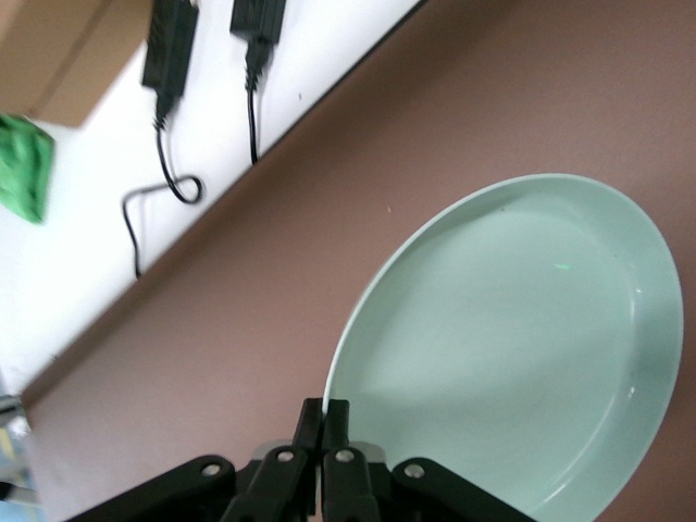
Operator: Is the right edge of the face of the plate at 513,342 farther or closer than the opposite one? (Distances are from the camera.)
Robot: farther
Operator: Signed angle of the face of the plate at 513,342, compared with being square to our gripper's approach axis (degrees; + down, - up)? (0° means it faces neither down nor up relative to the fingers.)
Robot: 8
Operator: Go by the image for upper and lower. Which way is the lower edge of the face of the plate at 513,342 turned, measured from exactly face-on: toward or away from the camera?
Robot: away
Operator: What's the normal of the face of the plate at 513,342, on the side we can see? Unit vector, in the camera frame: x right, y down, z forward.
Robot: [0.24, 0.20, -0.95]
